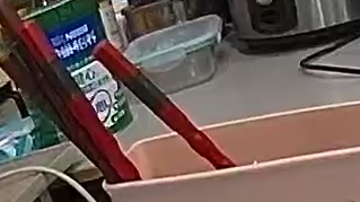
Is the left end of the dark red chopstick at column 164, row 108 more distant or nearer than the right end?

Nearer.

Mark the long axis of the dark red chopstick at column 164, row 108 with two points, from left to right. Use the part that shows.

column 97, row 45 and column 231, row 171

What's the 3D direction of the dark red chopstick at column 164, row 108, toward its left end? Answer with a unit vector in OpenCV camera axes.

[-0.69, -0.66, -0.31]

